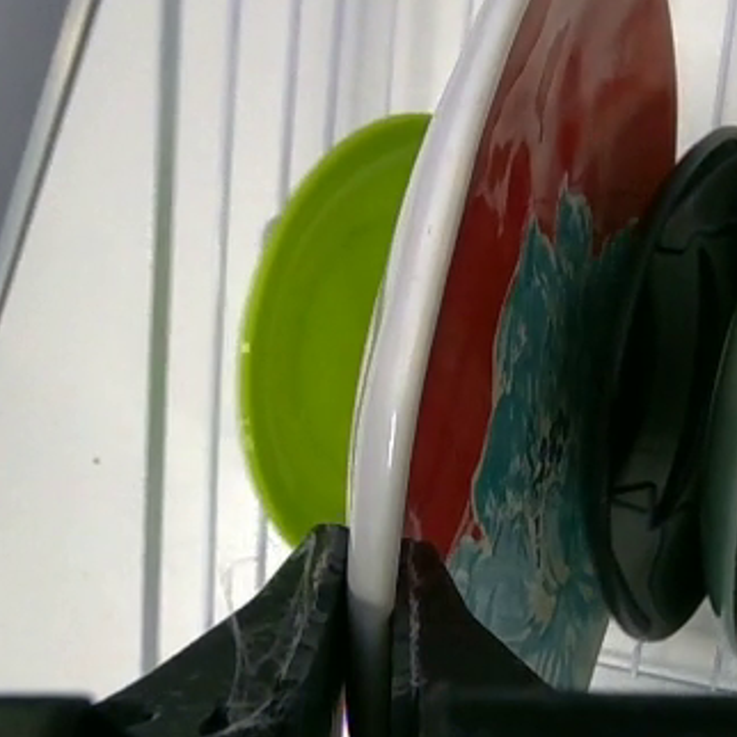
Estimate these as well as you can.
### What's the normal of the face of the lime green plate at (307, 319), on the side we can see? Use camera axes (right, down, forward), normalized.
[0.79, 0.19, -0.58]

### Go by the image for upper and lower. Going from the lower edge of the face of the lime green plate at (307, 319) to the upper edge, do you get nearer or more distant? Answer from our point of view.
Nearer.

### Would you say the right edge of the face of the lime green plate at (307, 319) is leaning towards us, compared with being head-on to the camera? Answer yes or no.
No.

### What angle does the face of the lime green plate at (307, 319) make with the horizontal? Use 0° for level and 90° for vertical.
75°.

